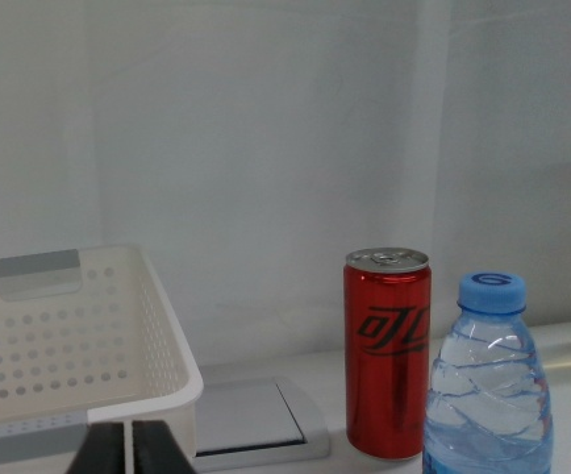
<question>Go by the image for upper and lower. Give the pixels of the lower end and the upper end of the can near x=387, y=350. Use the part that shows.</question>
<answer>x=386, y=459 and x=387, y=247</answer>
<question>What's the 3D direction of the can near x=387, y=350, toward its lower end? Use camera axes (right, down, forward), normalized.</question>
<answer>[0.05, 0.94, 0.34]</answer>
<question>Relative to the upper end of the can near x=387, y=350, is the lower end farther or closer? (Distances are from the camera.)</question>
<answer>farther</answer>
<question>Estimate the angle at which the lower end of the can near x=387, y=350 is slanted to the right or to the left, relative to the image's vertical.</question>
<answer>0°</answer>
